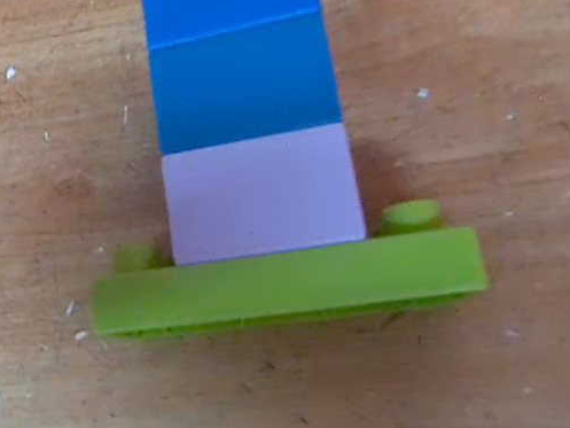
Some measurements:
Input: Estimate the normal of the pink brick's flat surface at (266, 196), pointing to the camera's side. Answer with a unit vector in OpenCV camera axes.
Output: x=-0.05, y=-0.19, z=-0.98
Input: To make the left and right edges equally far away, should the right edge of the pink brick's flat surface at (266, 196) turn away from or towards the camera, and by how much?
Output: turn it away from the camera by 4 deg
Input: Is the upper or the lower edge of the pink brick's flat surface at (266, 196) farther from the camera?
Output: the upper edge
